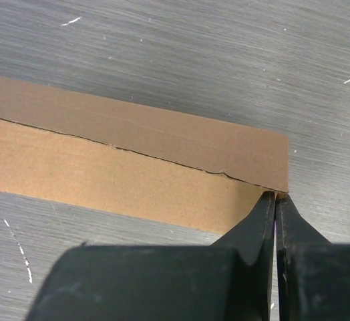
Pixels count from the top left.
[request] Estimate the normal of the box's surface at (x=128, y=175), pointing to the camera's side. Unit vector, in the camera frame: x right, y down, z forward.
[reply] (-0.31, 0.12, -0.94)
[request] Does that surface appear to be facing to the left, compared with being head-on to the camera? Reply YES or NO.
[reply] YES
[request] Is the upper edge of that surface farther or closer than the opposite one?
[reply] closer
